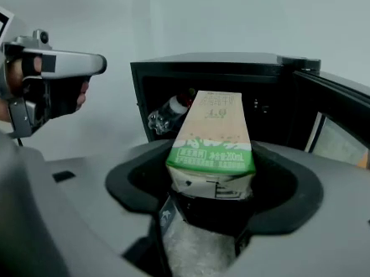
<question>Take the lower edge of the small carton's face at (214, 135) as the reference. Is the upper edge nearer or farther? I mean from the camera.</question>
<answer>Farther.</answer>
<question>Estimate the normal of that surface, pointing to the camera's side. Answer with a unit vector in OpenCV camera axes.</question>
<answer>[-0.08, -0.65, -0.75]</answer>
